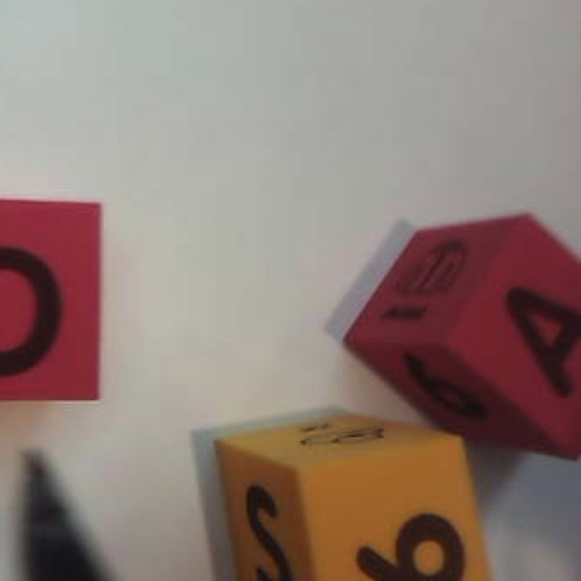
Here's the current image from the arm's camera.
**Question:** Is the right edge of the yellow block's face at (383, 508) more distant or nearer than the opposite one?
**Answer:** More distant.

